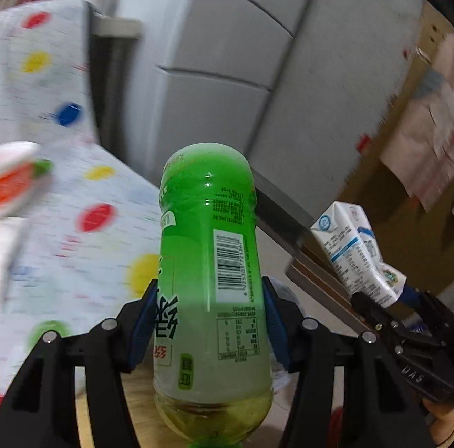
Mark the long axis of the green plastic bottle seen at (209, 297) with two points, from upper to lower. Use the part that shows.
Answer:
(204, 143) and (215, 447)
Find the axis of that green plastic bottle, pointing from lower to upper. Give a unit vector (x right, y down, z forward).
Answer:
(-0.07, -0.86, 0.50)
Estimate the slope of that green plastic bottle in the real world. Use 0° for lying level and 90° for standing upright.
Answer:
14°
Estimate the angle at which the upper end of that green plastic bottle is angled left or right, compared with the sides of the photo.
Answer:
2° left
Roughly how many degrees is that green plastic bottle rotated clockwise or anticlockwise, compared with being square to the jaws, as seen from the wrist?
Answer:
3° anticlockwise
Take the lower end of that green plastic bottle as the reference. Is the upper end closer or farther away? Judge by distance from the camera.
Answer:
farther away
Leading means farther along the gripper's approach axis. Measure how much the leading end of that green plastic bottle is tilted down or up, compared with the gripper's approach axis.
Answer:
47° up
